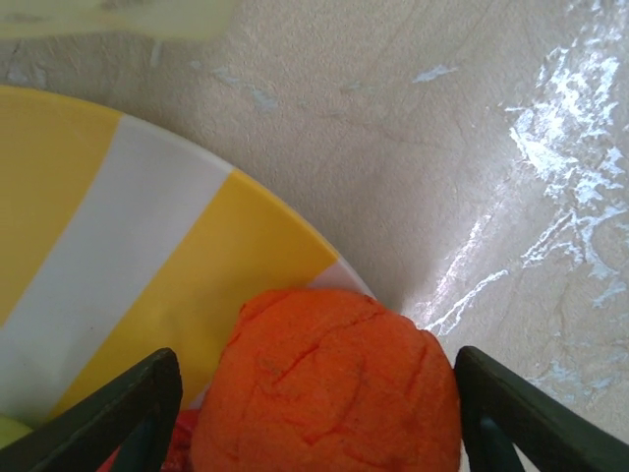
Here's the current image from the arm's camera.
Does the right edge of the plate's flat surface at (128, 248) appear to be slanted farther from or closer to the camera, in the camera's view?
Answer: Closer.
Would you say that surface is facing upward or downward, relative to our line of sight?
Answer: Down.
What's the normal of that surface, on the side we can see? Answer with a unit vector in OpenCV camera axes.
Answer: x=-0.08, y=0.37, z=-0.92
